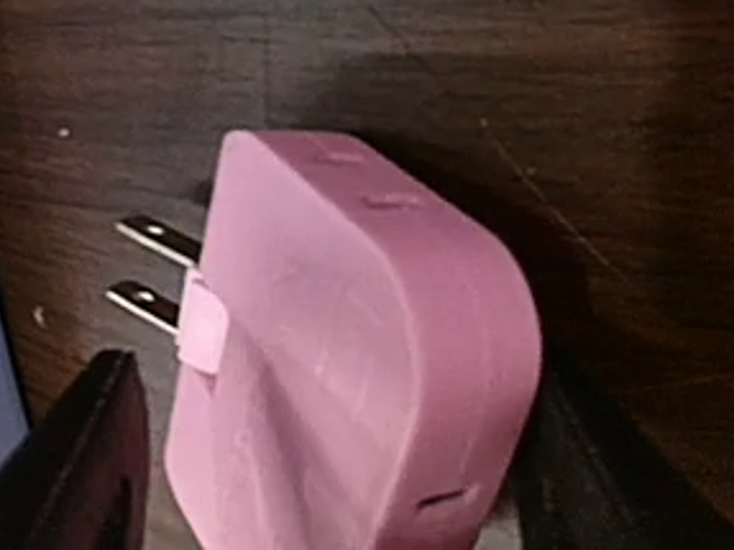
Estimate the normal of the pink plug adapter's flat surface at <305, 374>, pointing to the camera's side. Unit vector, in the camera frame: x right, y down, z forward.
x=-0.80, y=0.07, z=-0.60
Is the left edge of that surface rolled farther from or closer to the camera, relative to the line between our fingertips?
farther
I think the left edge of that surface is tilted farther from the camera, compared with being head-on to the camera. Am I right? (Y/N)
Y
